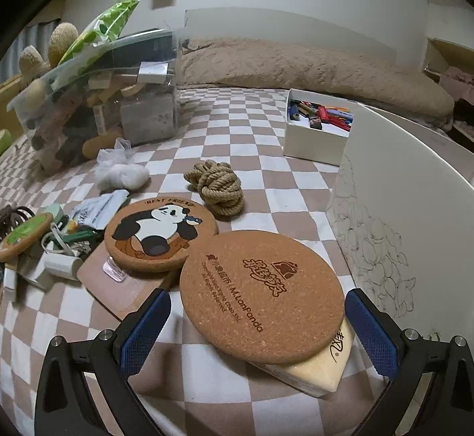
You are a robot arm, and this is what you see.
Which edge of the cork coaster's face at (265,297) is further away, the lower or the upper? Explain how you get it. Normal (right, down, forward): x=0.03, y=-0.76, z=-0.64
Result: the upper edge
